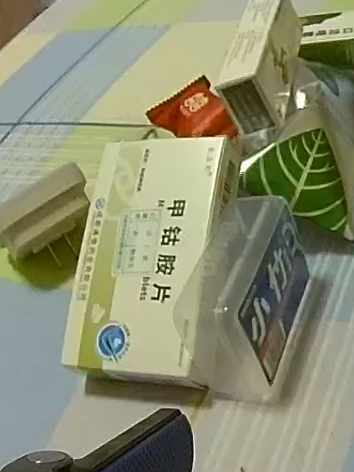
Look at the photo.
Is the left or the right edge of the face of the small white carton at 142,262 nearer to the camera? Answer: right
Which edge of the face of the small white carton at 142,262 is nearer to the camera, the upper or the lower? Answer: lower
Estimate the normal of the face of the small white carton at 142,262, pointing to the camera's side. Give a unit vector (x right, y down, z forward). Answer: [-0.42, -0.36, -0.83]
